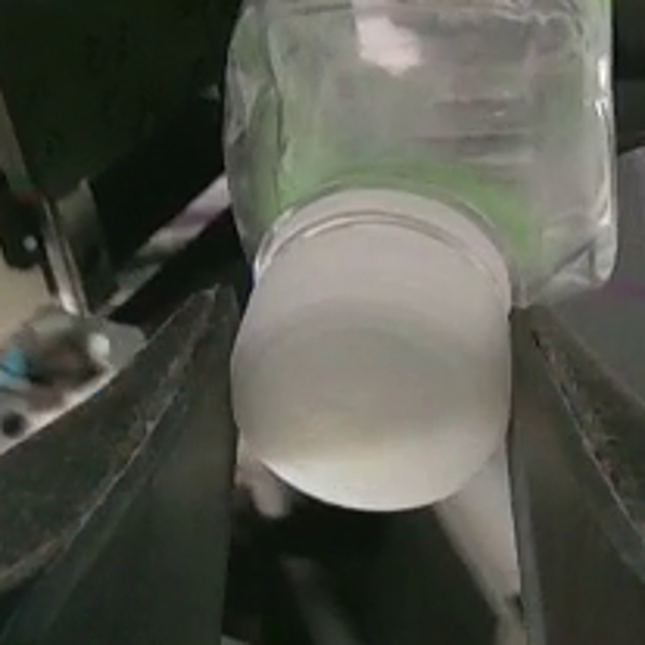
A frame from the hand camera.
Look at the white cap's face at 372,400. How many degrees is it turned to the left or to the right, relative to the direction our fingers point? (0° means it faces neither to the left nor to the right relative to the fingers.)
To the right by 2°.
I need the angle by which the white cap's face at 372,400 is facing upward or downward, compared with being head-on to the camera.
Downward by 31°.
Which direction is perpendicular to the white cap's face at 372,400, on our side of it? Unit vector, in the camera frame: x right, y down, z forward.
(-0.03, 0.47, -0.88)
